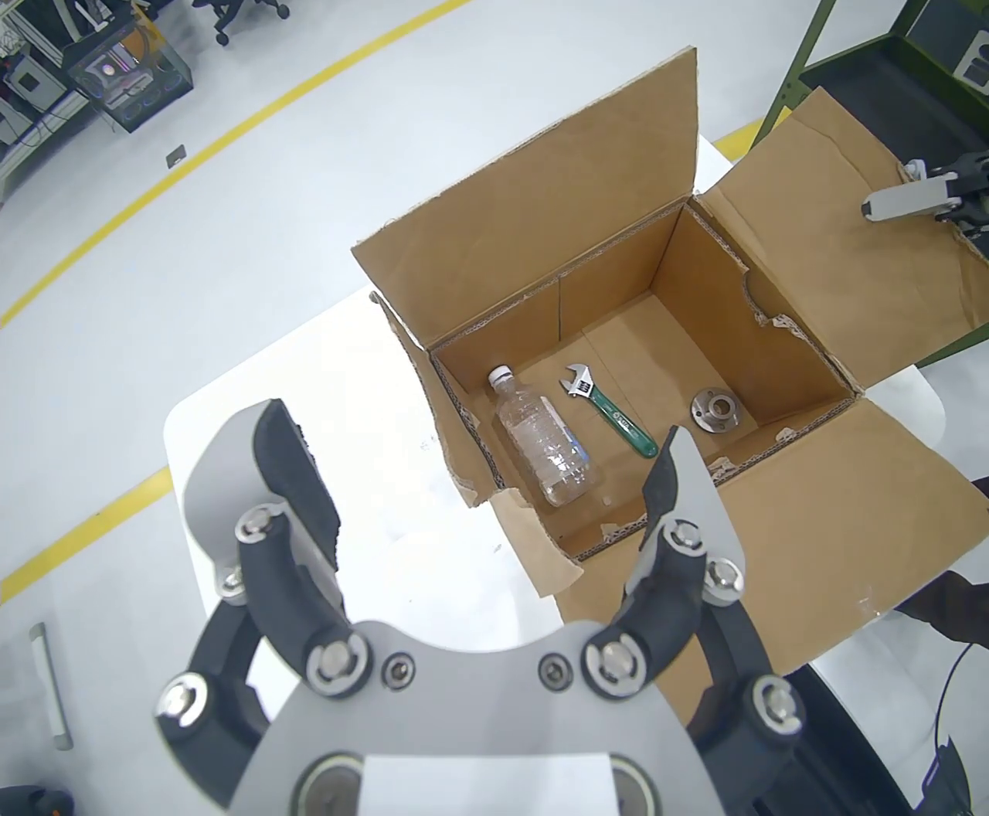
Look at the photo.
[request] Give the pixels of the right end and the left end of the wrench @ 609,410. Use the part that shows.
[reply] 655,456 and 565,368
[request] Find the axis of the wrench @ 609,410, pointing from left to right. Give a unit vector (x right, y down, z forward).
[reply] (0.65, 0.71, -0.27)
